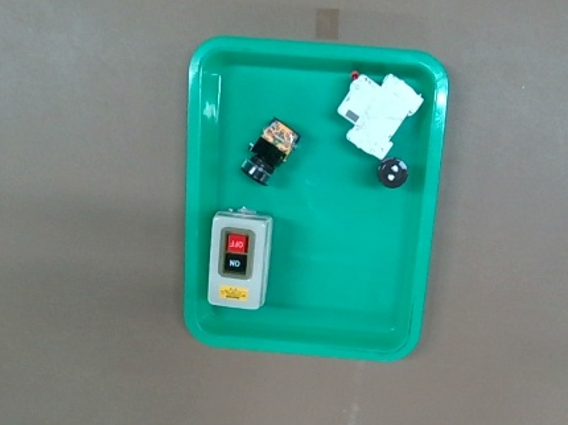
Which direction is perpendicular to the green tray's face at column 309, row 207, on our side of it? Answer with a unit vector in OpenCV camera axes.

(-0.13, 0.14, -0.98)

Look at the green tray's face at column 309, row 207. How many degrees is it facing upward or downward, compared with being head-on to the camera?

8° down

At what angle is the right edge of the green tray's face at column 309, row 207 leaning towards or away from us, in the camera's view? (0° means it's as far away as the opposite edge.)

5° towards

